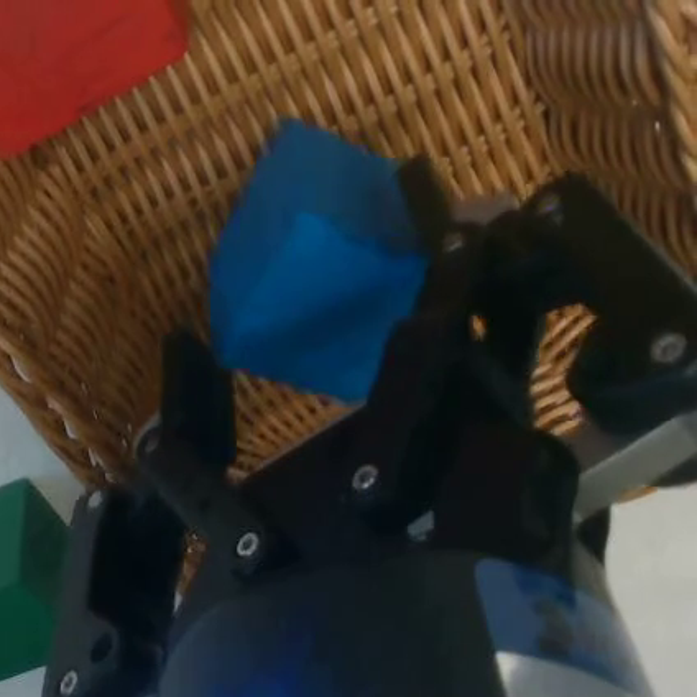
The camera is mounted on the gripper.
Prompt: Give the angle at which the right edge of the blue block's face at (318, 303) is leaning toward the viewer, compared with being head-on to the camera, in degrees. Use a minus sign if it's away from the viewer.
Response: 7

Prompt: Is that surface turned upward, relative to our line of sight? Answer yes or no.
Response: no

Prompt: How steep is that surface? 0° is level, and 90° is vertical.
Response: 13 deg

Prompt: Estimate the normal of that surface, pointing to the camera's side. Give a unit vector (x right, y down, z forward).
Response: [-0.07, 0.62, -0.78]

